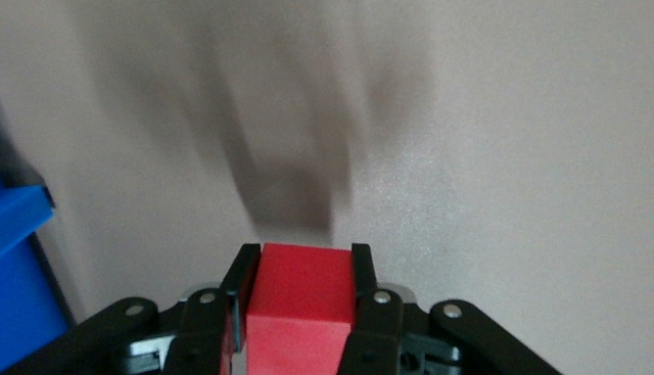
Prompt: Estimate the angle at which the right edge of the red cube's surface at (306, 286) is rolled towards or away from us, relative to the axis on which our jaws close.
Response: 5° away

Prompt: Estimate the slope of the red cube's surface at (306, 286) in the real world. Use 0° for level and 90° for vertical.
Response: 87°

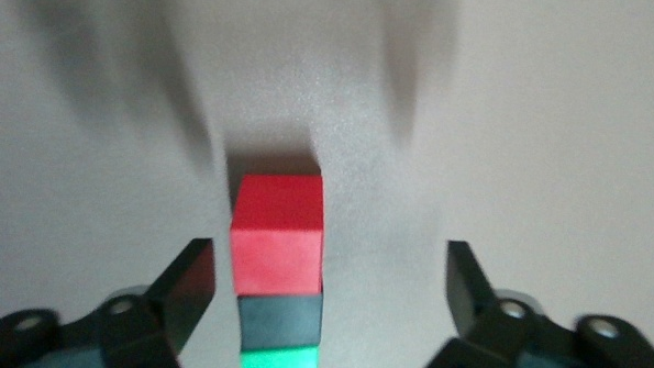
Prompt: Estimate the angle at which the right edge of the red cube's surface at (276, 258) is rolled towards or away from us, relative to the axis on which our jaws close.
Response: 5° away

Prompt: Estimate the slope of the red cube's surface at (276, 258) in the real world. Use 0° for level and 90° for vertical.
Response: 8°

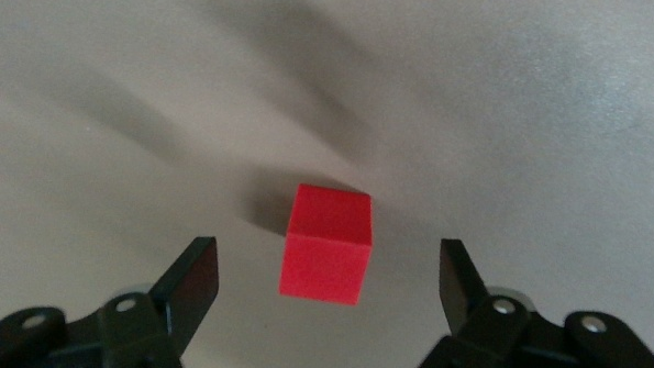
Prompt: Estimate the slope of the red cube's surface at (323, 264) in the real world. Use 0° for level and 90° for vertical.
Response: 1°

